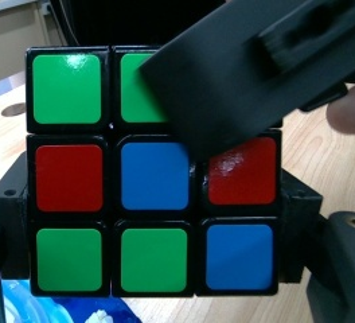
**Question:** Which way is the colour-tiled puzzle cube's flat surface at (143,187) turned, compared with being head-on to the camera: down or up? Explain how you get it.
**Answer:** Normal (right, down, forward): x=0.17, y=0.13, z=-0.98
Result: down

